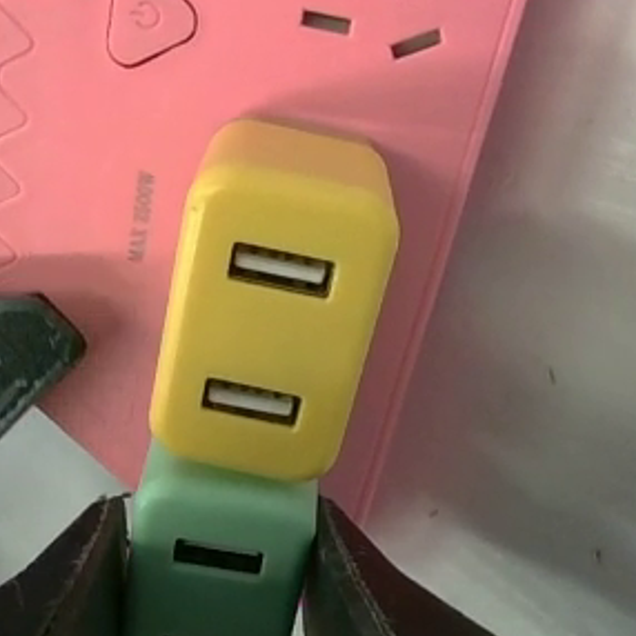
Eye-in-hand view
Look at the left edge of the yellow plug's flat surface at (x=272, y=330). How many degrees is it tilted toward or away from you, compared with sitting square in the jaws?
Away by 5 degrees

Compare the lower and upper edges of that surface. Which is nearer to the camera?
Upper

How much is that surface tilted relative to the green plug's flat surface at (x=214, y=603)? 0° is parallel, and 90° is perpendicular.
3 degrees

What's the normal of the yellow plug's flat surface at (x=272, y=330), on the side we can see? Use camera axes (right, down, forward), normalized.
[0.02, 0.28, -0.96]

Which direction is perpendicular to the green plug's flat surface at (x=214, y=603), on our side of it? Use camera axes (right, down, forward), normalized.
[0.06, 0.27, -0.96]

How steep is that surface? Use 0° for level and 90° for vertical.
50 degrees

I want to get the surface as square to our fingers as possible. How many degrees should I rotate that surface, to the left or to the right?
Turn it right by 3 degrees

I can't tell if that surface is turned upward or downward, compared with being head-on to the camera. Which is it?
Down

